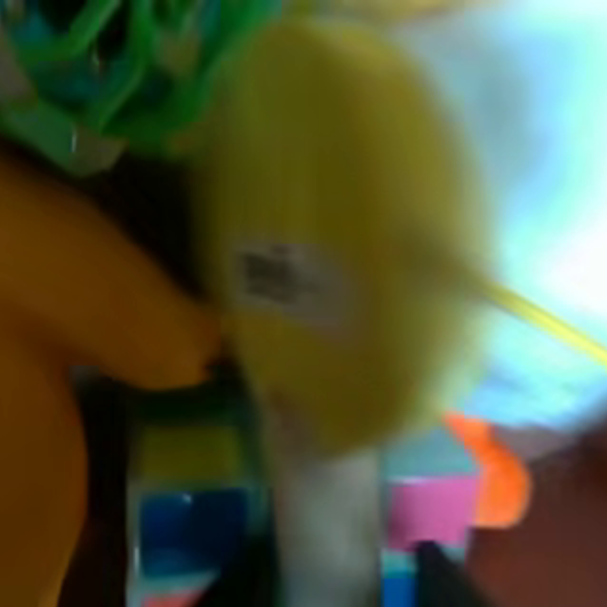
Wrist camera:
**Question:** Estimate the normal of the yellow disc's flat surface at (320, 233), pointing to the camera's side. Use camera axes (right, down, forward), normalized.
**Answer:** [-0.53, 0.16, -0.83]

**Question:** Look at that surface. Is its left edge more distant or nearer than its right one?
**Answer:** more distant

